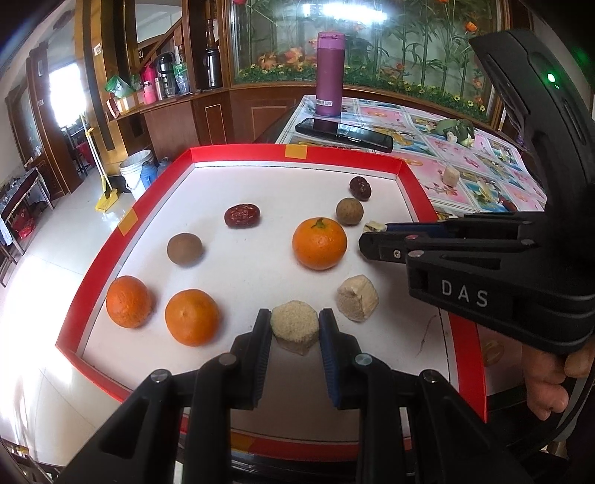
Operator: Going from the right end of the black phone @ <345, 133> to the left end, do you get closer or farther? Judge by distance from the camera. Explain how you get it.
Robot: Ends: left <295, 124>; right <393, 147>
Axis, right to left (right, down, forward): (-0.93, -0.30, 0.22)
Result: Farther.
